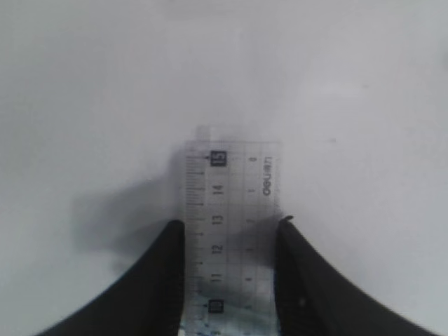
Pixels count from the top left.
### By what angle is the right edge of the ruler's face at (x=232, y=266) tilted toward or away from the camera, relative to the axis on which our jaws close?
Away by 5°

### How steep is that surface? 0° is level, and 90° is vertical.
5°

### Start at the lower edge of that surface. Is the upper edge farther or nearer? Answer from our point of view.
Nearer

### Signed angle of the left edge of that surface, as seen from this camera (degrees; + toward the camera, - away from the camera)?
7

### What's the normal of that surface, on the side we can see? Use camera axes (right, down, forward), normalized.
(0.08, 0.25, -0.96)

